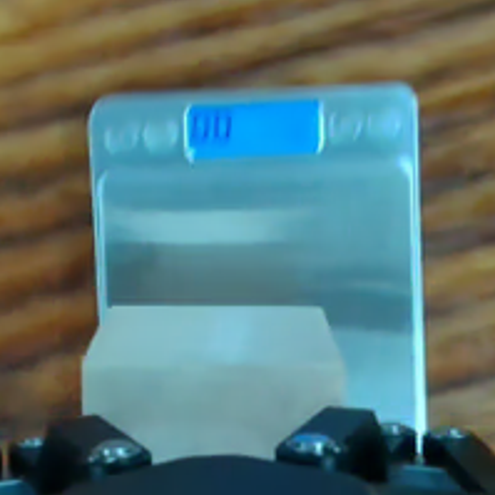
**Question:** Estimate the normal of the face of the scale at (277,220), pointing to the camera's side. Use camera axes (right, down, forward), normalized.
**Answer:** [0.03, 0.17, -0.98]

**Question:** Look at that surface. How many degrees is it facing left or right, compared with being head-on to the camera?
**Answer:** 3 degrees right

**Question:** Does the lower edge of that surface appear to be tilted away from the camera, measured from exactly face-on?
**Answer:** yes

